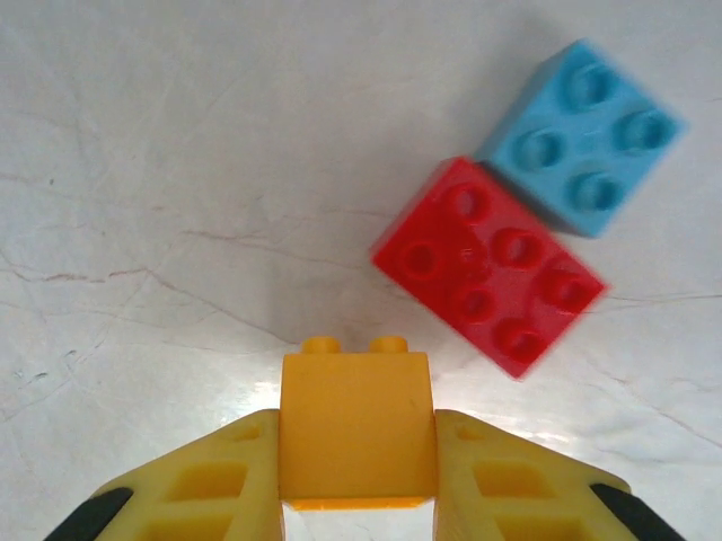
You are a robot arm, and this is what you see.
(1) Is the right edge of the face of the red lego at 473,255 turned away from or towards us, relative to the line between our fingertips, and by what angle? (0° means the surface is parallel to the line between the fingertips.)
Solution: 1 degree away
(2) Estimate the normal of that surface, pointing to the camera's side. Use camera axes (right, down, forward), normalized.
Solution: (0.03, 0.19, -0.98)
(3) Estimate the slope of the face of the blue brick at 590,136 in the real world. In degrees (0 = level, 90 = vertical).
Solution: 1 degree
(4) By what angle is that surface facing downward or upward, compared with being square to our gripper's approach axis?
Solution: 15 degrees up
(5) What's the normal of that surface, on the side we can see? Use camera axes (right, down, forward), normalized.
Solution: (0.04, 0.18, -0.98)
